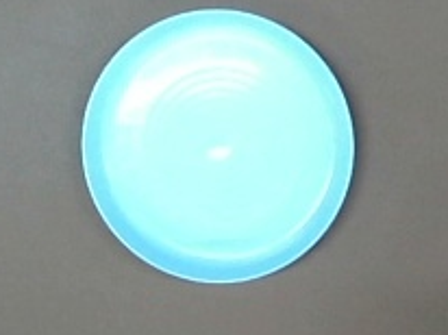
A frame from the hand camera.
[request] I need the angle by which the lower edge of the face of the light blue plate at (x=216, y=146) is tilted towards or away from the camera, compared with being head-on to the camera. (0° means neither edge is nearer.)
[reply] away by 3°
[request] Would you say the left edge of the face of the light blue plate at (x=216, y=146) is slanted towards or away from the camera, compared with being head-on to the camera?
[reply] away
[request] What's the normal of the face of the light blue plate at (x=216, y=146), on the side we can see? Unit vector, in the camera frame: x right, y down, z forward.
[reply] (-0.17, 0.07, -0.98)
